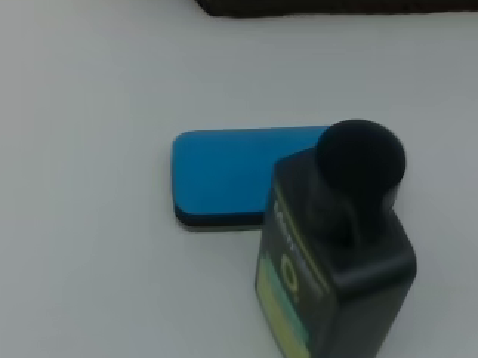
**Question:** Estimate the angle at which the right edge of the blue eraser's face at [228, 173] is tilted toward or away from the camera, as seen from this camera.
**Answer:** 5 deg away from the camera

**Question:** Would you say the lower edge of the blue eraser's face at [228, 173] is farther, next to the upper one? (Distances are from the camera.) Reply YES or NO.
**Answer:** NO

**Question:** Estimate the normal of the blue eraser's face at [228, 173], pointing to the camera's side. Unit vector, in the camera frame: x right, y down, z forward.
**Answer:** [0.09, -0.50, -0.86]

